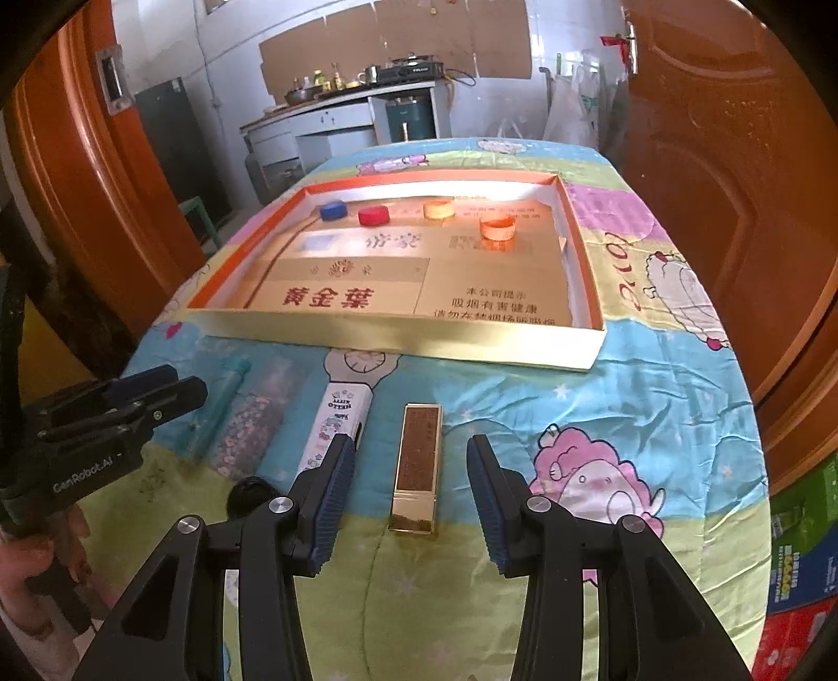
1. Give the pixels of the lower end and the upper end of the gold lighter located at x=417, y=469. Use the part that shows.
x=411, y=534 and x=423, y=403
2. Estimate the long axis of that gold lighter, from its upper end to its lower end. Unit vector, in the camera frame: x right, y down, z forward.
[-0.08, 0.75, -0.65]
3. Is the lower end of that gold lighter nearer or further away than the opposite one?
nearer
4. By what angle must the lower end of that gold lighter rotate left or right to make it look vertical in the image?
turn it right by 5°
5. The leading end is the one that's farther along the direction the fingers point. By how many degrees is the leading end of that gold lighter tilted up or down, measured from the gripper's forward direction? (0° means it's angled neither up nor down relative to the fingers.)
up by 38°
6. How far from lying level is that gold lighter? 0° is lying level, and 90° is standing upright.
1°
